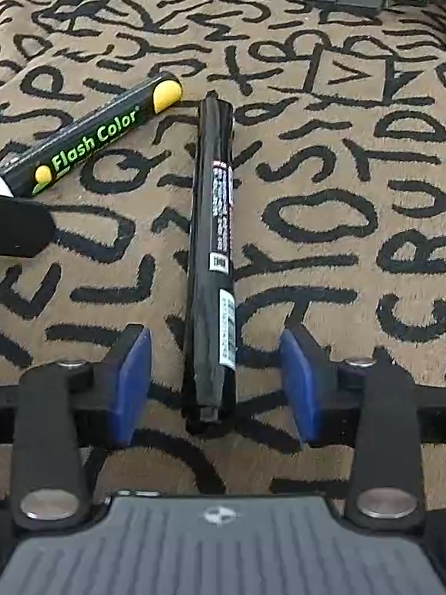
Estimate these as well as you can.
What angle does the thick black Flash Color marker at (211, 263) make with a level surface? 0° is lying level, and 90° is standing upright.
0 degrees.
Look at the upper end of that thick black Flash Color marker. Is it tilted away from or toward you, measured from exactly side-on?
Away from me.
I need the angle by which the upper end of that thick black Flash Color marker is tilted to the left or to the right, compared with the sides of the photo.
2 degrees to the right.
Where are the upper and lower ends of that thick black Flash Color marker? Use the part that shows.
(216, 92) and (206, 434)
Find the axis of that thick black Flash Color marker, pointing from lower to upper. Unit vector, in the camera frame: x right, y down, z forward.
(0.01, -0.81, 0.59)
